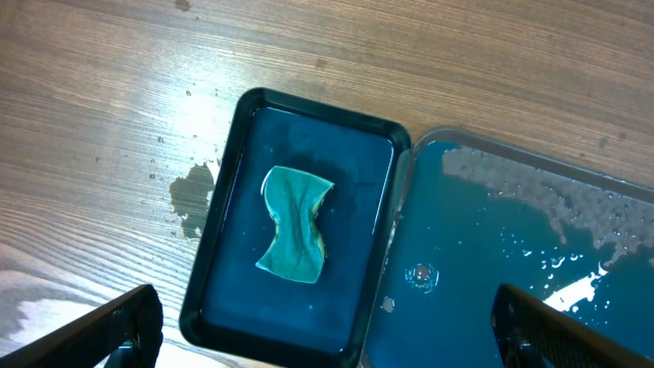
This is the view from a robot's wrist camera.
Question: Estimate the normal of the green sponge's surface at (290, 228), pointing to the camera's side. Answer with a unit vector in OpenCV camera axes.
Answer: [0.06, -0.03, -1.00]

